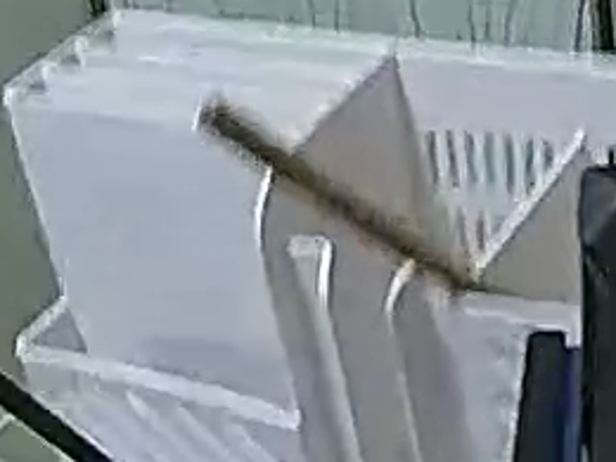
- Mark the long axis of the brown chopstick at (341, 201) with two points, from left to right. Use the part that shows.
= (202, 109) and (481, 290)
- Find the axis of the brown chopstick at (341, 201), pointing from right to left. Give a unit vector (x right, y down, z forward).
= x=-0.76, y=-0.48, z=-0.44
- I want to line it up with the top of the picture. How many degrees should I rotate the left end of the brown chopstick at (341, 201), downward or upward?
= turn it 33° down
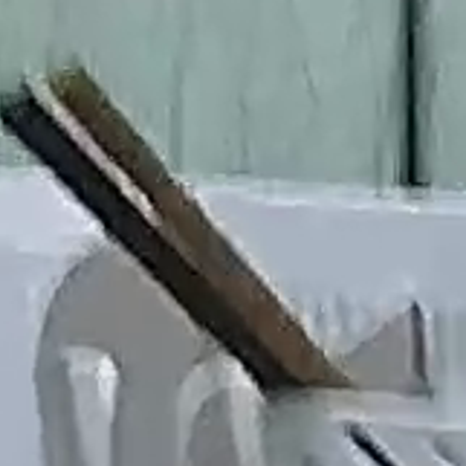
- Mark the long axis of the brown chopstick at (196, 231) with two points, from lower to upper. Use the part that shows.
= (335, 392) and (59, 70)
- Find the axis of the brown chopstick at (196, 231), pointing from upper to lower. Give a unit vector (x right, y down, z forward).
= x=0.59, y=0.69, z=0.42
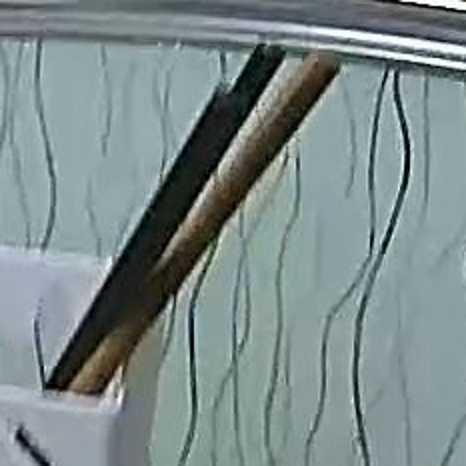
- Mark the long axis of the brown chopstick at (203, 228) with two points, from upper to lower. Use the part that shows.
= (326, 53) and (80, 406)
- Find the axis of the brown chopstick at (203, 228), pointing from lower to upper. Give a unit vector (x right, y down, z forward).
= x=0.55, y=-0.78, z=-0.29
